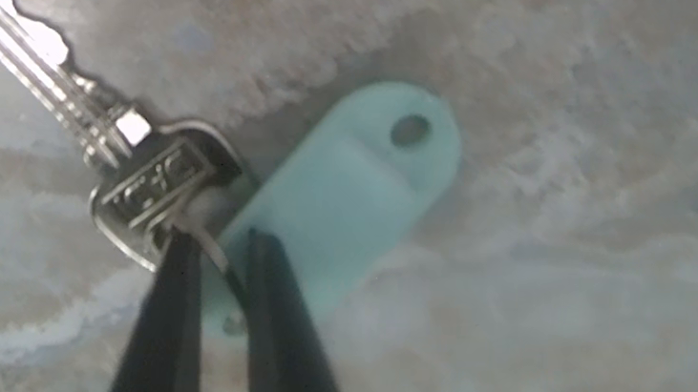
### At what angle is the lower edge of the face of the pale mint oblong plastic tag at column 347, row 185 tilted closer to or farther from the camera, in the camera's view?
39 deg farther

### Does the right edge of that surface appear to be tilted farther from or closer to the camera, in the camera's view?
farther

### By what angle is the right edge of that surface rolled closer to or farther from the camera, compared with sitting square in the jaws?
2 deg farther

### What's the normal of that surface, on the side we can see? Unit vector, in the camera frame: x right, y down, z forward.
[0.18, 0.63, -0.76]

